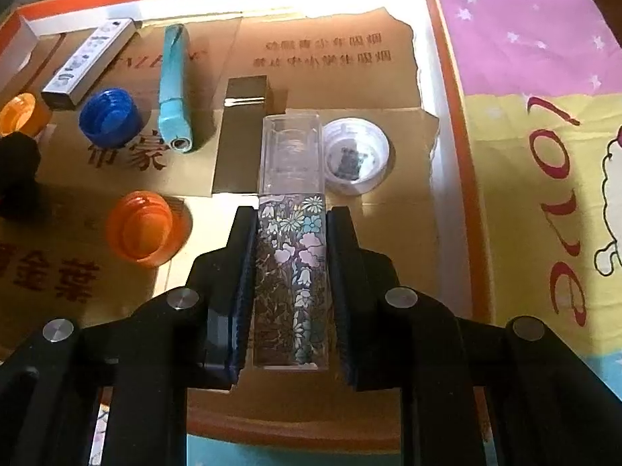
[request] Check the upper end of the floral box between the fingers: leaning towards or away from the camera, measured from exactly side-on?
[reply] Away
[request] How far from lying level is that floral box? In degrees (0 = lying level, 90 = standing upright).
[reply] 2 deg
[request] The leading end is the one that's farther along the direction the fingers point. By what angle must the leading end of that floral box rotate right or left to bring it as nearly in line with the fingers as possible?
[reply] Turn it right by 1 deg
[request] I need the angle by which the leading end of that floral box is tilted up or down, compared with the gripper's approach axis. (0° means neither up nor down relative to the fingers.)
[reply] Up by 36 deg
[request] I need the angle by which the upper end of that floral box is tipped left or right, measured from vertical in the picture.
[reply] Left by 1 deg
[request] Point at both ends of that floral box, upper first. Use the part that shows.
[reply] x=290, y=113 and x=293, y=371
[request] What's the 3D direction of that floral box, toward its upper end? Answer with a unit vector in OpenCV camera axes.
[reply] x=-0.04, y=-0.92, z=0.38
